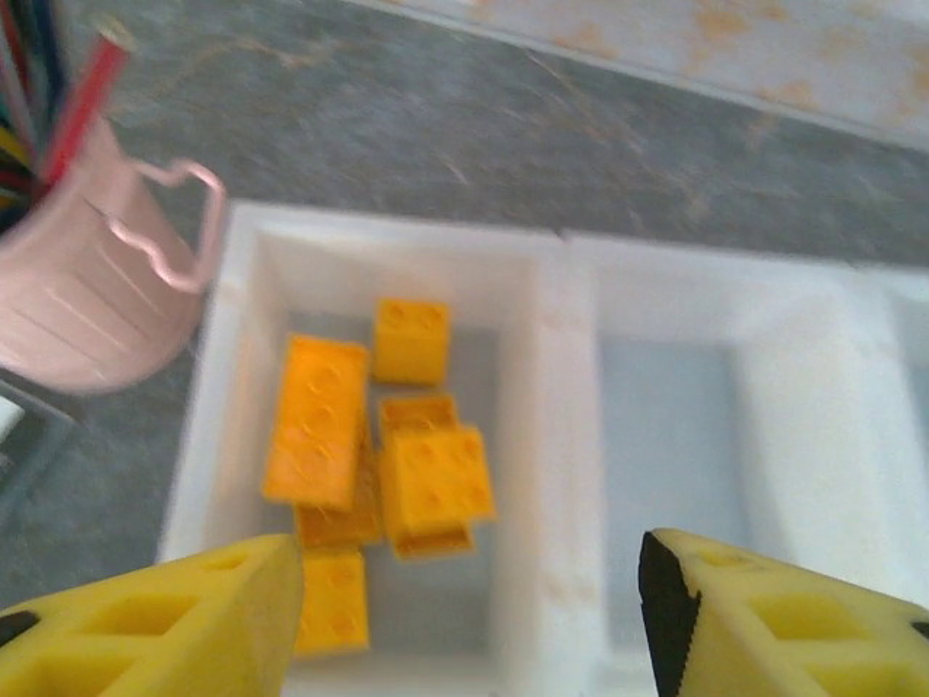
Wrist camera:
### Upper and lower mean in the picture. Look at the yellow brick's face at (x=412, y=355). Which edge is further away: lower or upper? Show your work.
Normal (right, down, forward): x=0.08, y=0.45, z=-0.89
Result: lower

